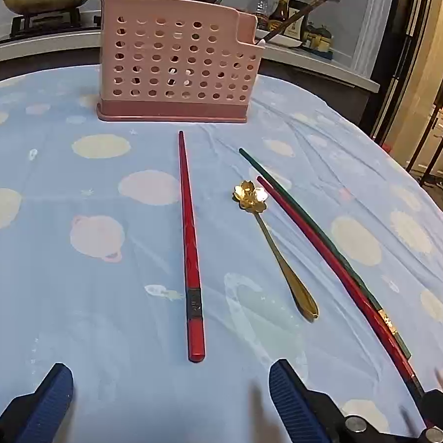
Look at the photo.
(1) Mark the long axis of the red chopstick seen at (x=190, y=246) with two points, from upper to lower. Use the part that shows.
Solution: (x=180, y=130) and (x=197, y=362)
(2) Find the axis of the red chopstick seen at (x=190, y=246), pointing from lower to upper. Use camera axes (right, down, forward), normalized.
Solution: x=-0.12, y=-0.65, z=0.75
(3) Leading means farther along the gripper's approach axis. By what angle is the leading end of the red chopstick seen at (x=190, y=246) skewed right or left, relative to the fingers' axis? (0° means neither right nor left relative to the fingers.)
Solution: 0°.
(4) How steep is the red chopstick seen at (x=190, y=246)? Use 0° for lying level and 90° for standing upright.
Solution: 1°.
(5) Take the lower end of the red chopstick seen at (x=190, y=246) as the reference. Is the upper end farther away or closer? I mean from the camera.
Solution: Farther away.
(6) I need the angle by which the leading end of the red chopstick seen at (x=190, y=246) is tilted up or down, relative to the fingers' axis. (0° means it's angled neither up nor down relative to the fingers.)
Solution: 36° up.
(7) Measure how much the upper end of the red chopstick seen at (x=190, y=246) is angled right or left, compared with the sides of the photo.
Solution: 4° left.
